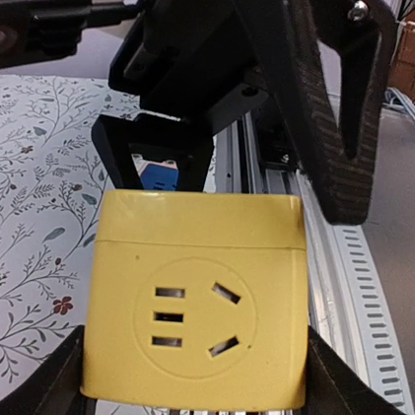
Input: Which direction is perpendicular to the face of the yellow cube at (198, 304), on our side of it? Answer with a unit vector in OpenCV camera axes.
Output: (-0.01, -0.31, -0.95)
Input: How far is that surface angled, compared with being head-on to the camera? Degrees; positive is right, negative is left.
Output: -2
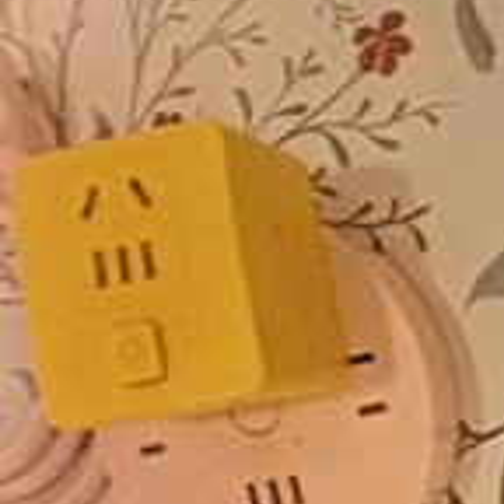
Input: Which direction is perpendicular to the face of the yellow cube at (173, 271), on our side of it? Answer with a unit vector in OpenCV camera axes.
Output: (-0.39, -0.07, -0.92)
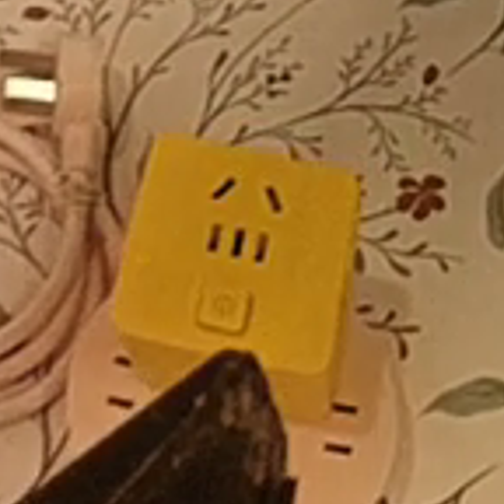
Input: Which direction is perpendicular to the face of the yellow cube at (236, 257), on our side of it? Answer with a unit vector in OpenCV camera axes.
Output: (-0.05, -0.33, -0.94)
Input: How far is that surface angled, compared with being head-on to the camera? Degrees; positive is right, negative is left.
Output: -4
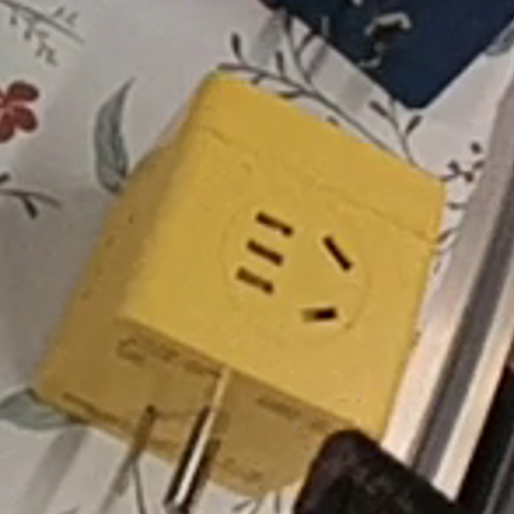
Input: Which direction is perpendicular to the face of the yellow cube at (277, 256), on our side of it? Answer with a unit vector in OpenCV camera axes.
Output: (0.42, -0.35, -0.84)
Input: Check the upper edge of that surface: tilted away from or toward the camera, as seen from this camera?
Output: Away.
